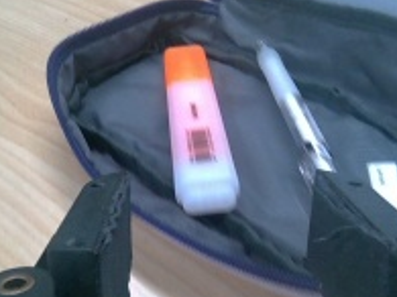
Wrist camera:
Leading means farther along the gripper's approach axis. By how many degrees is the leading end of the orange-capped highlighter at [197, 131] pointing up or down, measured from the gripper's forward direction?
29° up.
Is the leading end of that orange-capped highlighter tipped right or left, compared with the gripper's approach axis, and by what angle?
6° left.
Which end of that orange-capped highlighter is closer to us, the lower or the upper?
Lower.
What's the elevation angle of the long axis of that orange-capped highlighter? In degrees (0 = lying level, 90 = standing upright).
2°.
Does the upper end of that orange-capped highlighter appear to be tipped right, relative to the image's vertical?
Nope.
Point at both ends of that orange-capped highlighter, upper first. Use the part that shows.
[182, 45] and [211, 213]
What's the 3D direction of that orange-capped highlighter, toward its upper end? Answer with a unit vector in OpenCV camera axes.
[-0.11, -0.66, 0.74]
